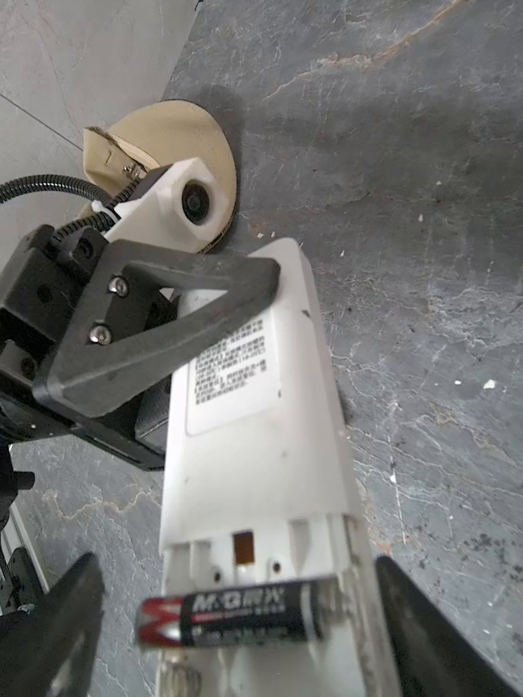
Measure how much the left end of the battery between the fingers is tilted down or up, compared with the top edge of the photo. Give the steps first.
Ends: left (135,627); right (343,606)
Result: 6 degrees down
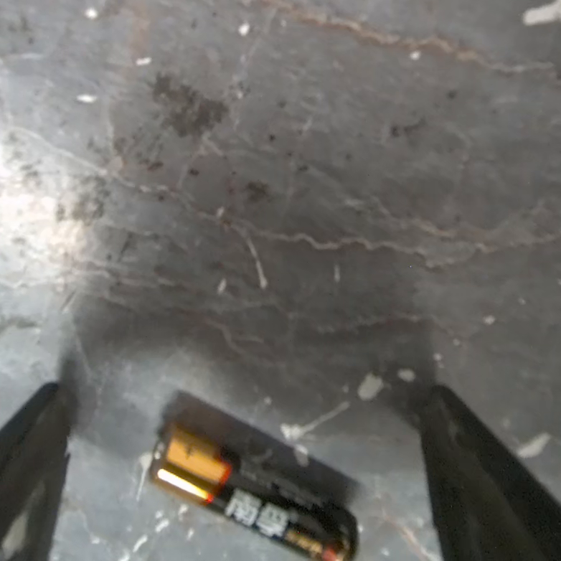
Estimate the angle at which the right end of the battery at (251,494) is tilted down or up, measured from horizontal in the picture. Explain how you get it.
Ends: right (356,541); left (155,450)
Result: 24 degrees down
